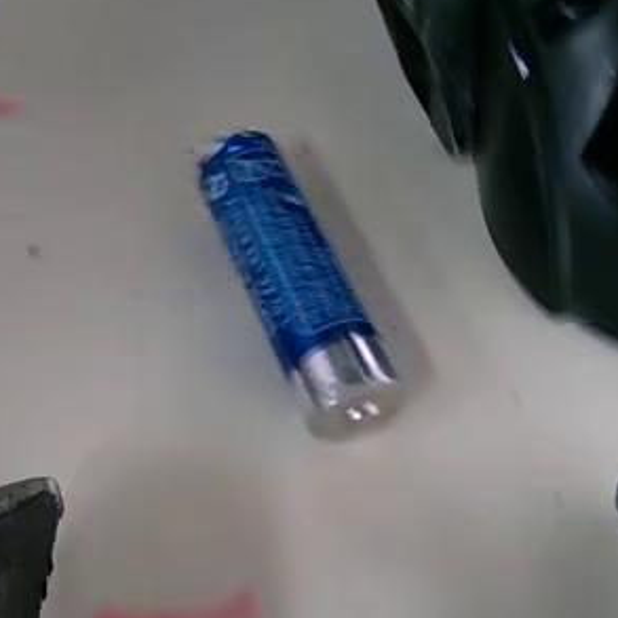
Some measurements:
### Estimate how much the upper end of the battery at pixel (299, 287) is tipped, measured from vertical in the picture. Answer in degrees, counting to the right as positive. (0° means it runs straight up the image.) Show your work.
Ends: upper (225, 136); lower (369, 429)
Result: -26

